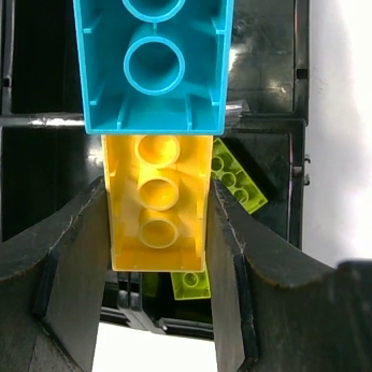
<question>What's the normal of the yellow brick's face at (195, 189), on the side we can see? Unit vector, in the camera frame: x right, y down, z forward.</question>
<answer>x=0.07, y=0.47, z=-0.88</answer>
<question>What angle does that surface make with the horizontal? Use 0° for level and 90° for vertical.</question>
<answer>30°</answer>
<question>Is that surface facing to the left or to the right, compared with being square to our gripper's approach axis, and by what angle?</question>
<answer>4° right</answer>
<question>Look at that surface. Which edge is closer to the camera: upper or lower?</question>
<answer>upper</answer>
